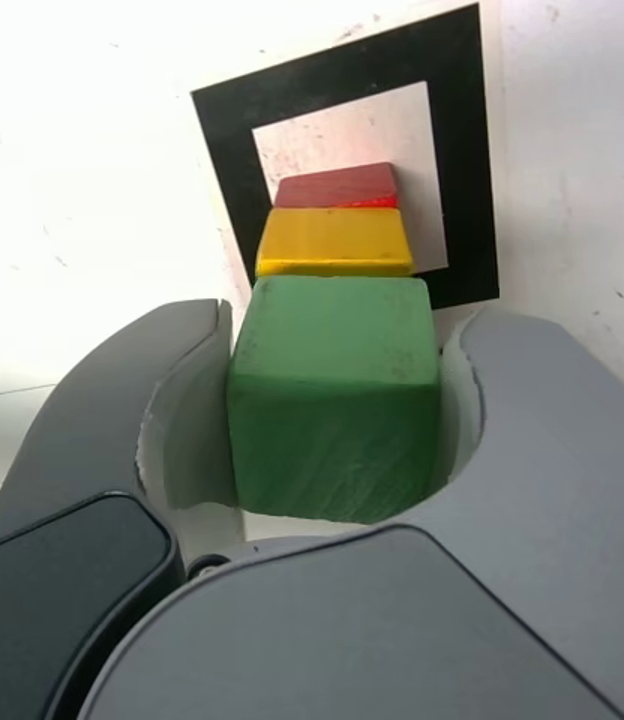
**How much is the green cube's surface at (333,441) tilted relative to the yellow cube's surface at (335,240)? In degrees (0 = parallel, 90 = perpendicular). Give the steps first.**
Normal (right, down, forward): x=-0.01, y=0.48, z=-0.87
Other normal: x=-0.01, y=-0.81, z=-0.59
Result: 83 deg

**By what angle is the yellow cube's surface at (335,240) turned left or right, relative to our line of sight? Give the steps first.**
Normal (right, down, forward): x=-0.01, y=-0.81, z=-0.59
Result: 1 deg left

